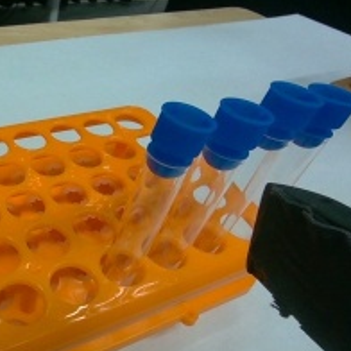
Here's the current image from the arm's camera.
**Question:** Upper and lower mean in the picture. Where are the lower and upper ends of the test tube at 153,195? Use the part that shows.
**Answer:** 115,280 and 193,106

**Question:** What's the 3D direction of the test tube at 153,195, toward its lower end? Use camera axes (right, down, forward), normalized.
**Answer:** x=-0.31, y=0.69, z=0.65

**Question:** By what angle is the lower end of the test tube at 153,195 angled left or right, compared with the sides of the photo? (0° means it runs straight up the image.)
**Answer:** 24 degrees left.

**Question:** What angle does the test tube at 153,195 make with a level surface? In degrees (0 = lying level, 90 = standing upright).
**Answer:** 85 degrees.

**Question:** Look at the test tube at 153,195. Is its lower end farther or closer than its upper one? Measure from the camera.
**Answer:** Farther.

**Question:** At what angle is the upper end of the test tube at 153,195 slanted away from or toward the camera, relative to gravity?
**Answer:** 5 degrees toward.

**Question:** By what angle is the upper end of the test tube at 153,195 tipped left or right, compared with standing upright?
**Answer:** 0 degrees.

